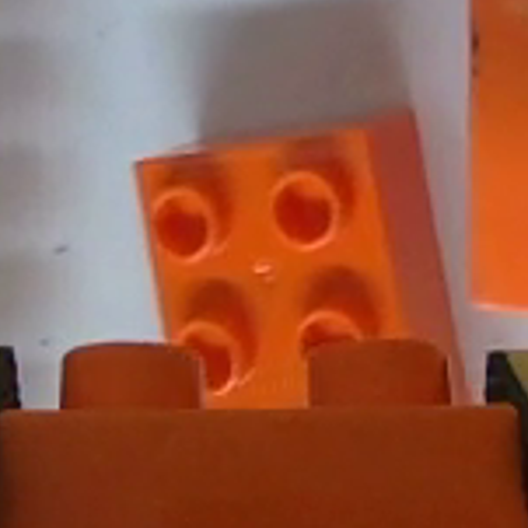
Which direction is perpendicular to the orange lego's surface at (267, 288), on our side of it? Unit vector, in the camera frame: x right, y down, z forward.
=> [-0.38, 0.22, -0.90]
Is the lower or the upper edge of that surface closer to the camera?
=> upper
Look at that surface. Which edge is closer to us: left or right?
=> right
